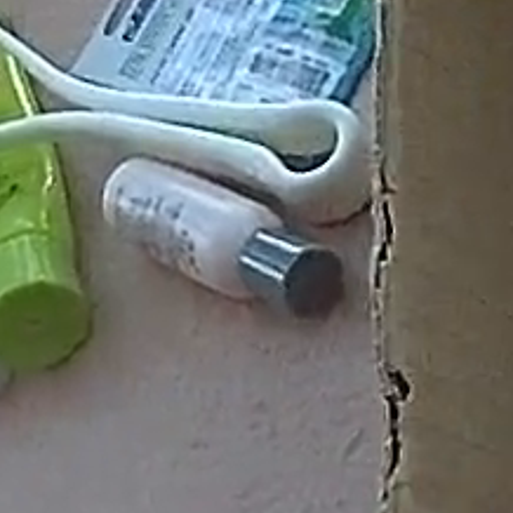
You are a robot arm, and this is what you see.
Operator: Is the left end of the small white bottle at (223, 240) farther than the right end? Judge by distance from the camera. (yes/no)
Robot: Yes
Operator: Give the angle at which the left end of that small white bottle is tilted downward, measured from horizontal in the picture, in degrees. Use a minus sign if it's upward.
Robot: -28
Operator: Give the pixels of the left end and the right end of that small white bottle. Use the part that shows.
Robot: (108, 179) and (338, 300)
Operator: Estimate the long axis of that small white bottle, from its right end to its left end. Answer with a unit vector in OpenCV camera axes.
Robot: [-0.63, -0.33, 0.70]
